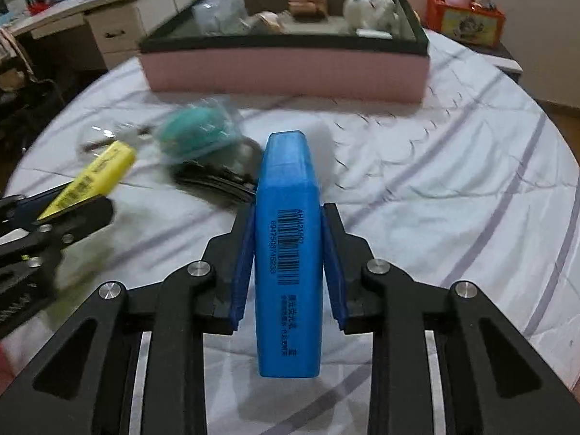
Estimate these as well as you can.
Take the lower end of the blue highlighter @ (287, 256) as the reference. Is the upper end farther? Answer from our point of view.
Yes
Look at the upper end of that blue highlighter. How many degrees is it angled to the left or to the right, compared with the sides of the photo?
1 deg left
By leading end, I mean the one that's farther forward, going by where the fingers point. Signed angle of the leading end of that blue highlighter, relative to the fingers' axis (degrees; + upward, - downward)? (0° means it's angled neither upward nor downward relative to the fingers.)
45
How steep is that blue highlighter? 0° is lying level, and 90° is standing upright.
18 deg
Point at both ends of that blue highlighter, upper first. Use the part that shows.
(284, 131) and (290, 378)
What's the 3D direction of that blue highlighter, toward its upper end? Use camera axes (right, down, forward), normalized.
(-0.03, -0.96, 0.26)
